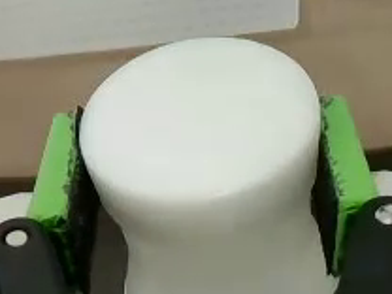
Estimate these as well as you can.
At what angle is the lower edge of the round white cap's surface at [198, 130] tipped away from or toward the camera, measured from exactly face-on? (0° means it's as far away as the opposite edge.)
42 degrees toward the camera
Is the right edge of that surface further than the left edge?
No
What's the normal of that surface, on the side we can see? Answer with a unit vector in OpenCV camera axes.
(-0.11, -0.65, -0.75)
